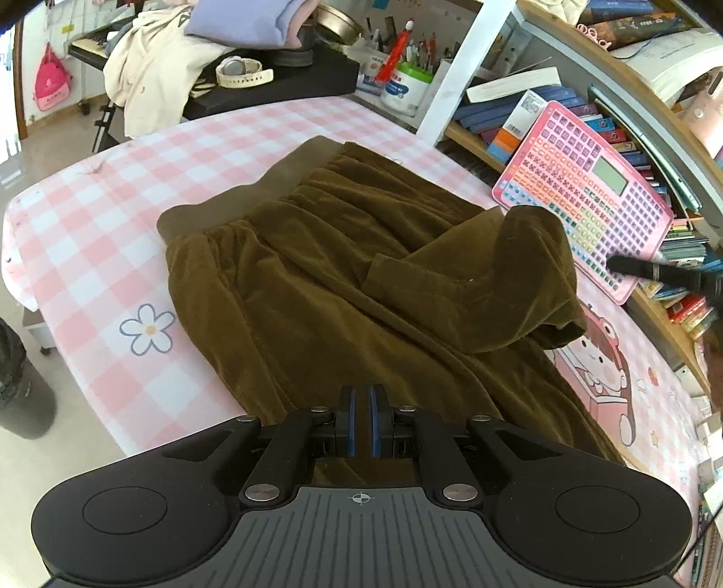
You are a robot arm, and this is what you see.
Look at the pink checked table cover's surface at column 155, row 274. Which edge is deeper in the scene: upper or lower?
upper
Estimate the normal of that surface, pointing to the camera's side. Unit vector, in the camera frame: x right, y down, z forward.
x=0.35, y=-0.61, z=-0.71
